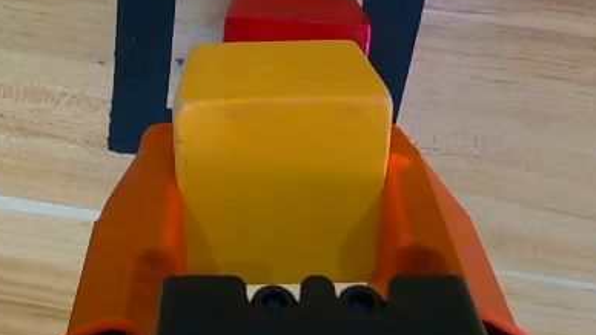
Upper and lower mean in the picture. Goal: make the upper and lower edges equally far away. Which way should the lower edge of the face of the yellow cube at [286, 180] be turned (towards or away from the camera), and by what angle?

Turn it 29 deg towards the camera.

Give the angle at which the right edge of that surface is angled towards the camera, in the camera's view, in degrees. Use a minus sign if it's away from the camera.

-5

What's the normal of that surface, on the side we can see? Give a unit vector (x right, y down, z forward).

(0.10, 0.46, -0.88)

